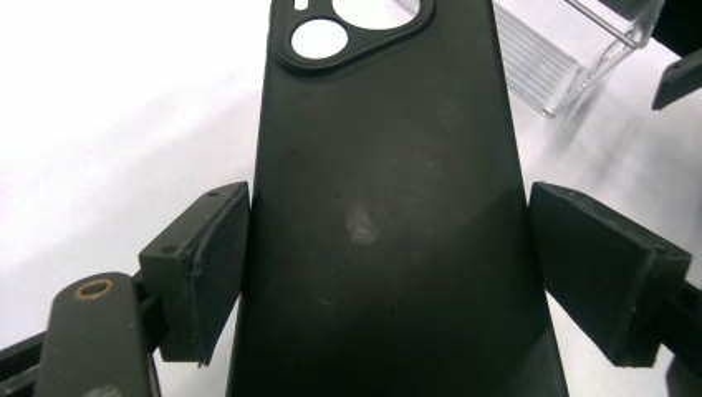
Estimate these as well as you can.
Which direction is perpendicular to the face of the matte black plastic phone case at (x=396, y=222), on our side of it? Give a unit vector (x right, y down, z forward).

(-0.07, -0.32, -0.94)

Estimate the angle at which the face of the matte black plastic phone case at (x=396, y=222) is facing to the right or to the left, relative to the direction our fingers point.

5 deg left

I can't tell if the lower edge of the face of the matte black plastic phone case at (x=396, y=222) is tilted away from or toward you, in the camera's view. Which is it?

toward

